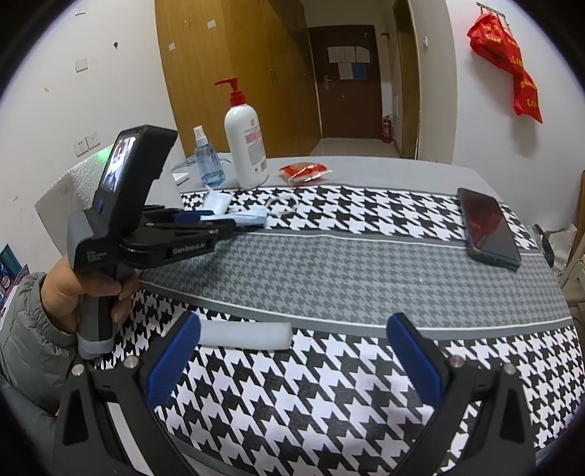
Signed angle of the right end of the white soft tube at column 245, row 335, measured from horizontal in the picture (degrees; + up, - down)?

-3

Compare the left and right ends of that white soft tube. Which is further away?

left

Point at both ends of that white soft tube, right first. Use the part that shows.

column 292, row 337 and column 199, row 331

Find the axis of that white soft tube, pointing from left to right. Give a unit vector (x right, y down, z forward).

[0.98, -0.08, -0.18]

